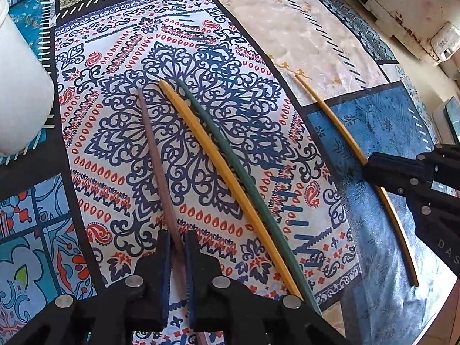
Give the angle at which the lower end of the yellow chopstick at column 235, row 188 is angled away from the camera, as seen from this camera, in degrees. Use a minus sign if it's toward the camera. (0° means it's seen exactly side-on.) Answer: -4
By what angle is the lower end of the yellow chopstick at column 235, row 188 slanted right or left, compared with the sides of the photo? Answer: right by 32 degrees
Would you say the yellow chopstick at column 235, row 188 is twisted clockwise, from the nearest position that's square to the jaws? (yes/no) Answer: no
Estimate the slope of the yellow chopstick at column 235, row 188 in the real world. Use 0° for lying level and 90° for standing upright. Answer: 0 degrees
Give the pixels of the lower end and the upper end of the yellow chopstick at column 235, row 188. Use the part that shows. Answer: column 299, row 301 and column 162, row 79
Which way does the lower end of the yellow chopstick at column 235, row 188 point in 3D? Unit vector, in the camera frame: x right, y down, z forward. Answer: (0.54, 0.84, -0.12)
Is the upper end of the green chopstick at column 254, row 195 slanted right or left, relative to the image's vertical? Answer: left
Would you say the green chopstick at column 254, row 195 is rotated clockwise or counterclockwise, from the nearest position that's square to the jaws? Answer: counterclockwise
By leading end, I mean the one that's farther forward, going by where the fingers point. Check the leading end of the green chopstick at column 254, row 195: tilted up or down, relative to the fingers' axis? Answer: up
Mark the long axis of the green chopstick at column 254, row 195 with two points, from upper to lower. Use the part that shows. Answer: column 178, row 80 and column 317, row 317
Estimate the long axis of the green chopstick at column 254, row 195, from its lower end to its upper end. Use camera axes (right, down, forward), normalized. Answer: (-0.52, -0.84, 0.14)
